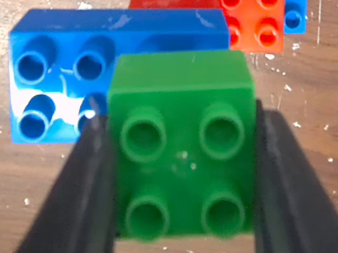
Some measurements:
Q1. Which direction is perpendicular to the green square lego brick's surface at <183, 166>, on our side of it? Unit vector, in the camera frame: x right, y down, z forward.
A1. [0.02, 0.36, -0.93]

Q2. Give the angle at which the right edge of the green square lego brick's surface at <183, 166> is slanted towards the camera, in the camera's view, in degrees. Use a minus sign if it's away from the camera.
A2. -3

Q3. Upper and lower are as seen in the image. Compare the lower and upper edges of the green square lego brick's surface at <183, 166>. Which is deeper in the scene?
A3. The lower edge.

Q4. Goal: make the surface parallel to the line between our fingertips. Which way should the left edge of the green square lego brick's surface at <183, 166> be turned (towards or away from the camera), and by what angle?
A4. Turn it 2 degrees away from the camera.

